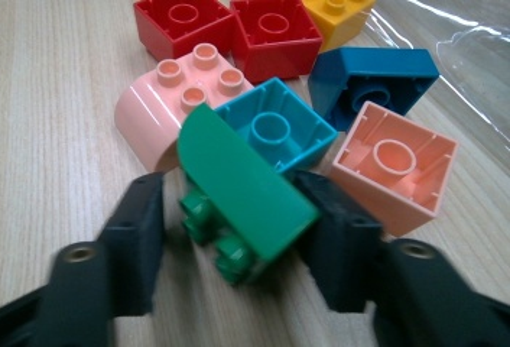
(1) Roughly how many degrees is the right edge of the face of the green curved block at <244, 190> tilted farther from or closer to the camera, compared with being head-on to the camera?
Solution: farther from the camera by 6 degrees
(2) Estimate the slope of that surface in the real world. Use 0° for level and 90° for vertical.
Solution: 2 degrees
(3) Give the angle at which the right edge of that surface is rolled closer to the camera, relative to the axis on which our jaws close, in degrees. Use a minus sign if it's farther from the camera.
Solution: 2
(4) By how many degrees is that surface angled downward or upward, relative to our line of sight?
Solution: upward by 25 degrees
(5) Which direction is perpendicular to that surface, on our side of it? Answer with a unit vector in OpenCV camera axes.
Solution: (0.12, -0.47, -0.88)
